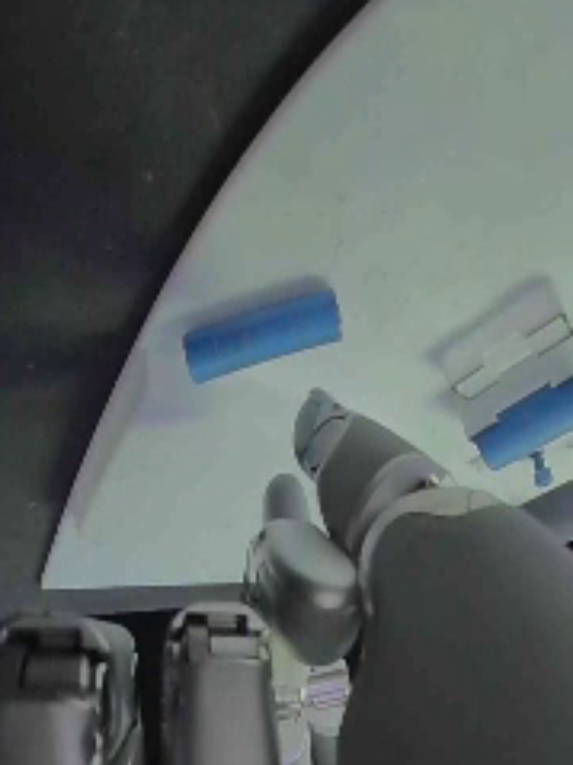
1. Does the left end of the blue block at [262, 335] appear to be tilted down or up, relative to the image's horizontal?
Down
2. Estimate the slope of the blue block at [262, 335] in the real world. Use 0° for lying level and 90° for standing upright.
1°
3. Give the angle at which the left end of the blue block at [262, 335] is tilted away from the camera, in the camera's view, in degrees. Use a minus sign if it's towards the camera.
4
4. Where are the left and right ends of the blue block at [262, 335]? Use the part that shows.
[186, 360] and [339, 315]
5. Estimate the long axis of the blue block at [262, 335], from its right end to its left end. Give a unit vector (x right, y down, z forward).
(-0.98, 0.22, 0.04)
